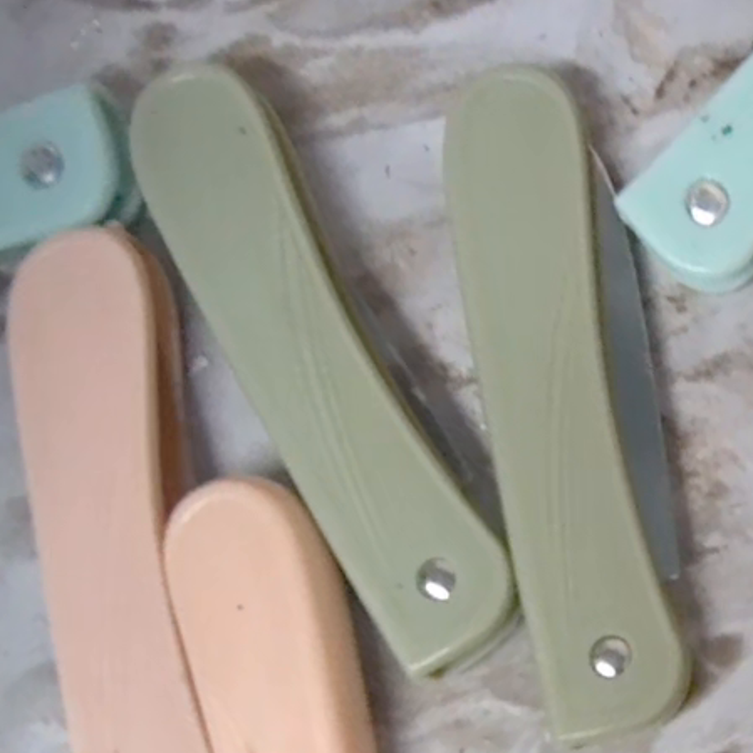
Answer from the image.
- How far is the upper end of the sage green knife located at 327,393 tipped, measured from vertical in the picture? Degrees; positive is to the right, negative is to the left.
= -28
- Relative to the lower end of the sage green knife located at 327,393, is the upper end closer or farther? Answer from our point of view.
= Farther
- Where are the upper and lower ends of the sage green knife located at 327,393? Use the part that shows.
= 158,76 and 469,660
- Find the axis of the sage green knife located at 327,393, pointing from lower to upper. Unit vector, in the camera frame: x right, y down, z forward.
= (-0.39, -0.80, 0.46)
